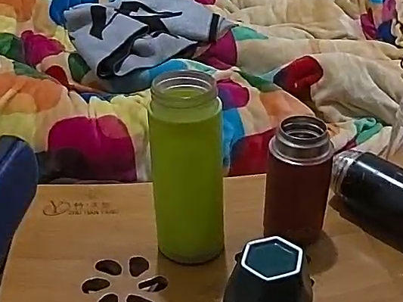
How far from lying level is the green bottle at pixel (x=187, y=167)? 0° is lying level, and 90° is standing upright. 87 degrees
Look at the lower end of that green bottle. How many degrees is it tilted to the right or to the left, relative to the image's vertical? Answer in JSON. {"direction": "right", "degrees": 3}
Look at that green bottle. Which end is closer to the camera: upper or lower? The upper end
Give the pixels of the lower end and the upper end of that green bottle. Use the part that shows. (x=192, y=263) and (x=183, y=70)
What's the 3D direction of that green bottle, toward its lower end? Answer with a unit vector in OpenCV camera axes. x=0.02, y=0.85, z=0.52
